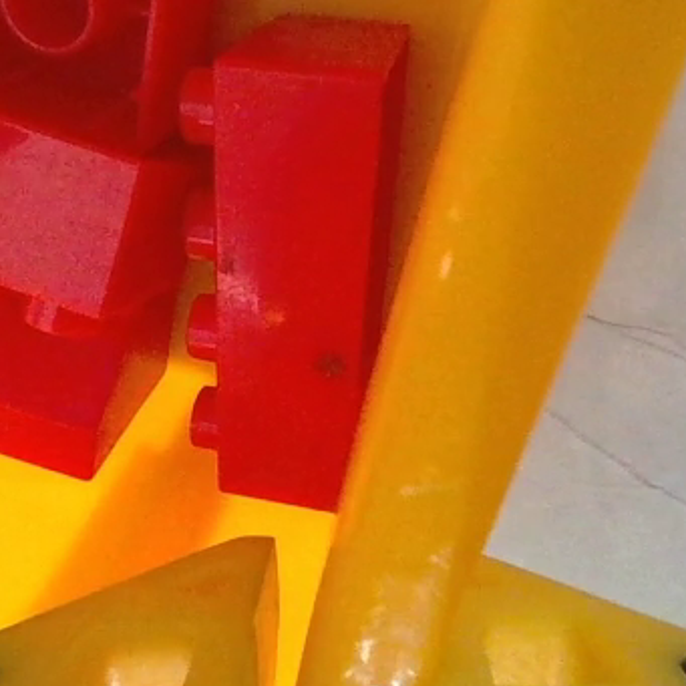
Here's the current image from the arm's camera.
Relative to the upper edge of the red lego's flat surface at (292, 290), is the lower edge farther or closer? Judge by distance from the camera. farther
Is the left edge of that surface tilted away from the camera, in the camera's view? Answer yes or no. yes
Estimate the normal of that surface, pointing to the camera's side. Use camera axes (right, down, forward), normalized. (-0.14, 0.41, -0.90)
